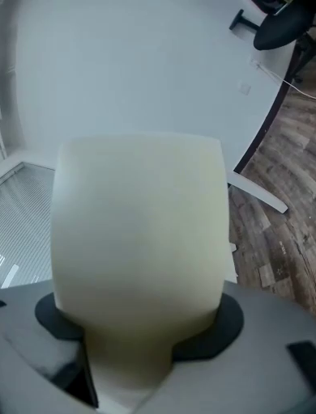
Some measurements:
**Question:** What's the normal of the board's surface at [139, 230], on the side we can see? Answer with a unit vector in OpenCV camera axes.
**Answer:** (0.17, -0.02, -0.98)

